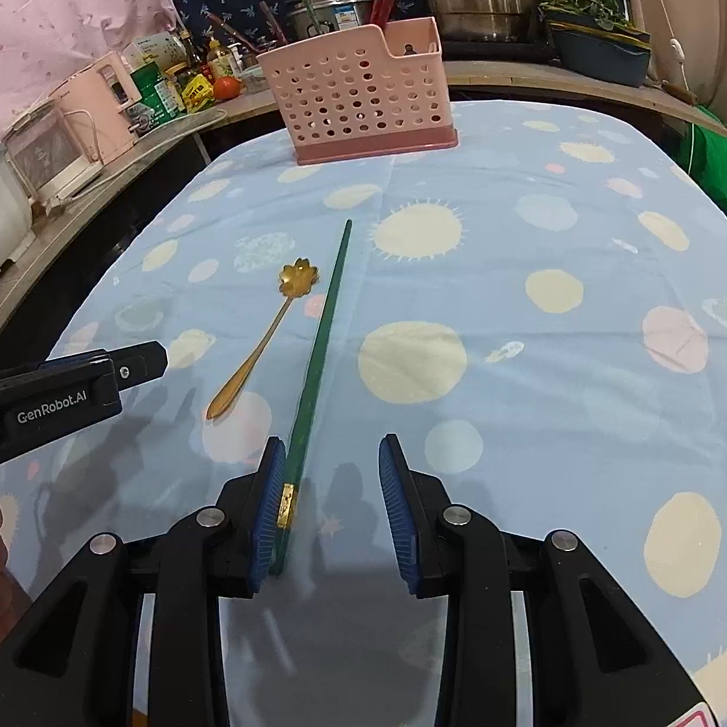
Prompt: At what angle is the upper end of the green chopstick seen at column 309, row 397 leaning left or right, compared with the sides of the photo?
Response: 12 deg right

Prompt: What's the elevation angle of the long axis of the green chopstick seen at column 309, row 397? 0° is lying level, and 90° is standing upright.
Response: 1 deg

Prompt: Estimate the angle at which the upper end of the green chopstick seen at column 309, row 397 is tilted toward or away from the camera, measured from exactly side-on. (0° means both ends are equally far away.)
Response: 39 deg away

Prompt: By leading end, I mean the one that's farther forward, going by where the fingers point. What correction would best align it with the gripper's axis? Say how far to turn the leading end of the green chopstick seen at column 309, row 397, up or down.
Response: turn it 38 deg down

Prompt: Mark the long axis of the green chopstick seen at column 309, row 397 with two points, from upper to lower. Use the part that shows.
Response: column 349, row 219 and column 273, row 574

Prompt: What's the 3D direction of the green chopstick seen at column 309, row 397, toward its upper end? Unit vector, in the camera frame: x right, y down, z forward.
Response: (0.10, -0.80, 0.59)

